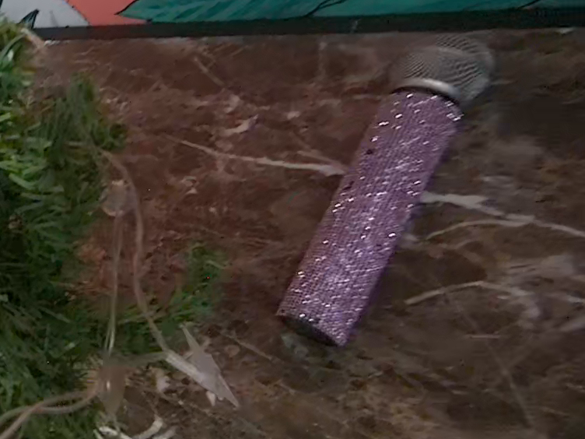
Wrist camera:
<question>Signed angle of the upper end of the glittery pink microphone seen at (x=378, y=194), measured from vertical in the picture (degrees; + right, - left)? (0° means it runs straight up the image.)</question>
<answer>26</answer>
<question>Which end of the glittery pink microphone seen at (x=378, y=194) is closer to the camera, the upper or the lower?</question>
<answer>the lower end</answer>
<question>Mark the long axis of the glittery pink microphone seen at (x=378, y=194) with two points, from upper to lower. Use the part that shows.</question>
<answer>(x=455, y=35) and (x=309, y=337)</answer>
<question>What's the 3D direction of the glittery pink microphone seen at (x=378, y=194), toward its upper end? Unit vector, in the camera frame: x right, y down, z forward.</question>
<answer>[0.37, -0.83, 0.41]</answer>
